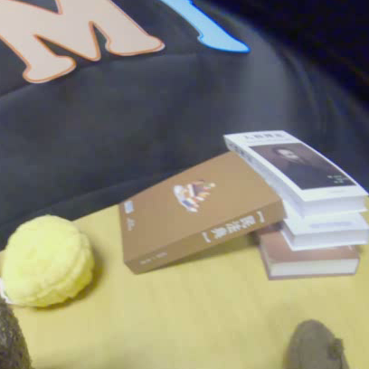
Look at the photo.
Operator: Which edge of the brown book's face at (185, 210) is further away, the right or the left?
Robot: left
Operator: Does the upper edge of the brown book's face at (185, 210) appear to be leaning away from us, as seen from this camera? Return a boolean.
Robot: true
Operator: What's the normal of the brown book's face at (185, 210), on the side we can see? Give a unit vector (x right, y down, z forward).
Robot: (-0.44, -0.72, -0.54)
